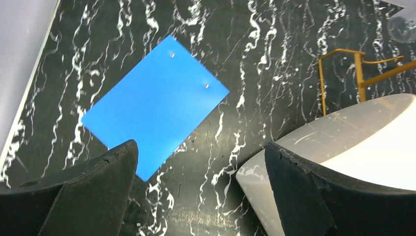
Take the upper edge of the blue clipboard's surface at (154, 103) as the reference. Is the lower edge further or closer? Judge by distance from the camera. closer
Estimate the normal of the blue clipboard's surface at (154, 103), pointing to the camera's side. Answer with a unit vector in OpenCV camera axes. [0.21, -0.15, -0.97]
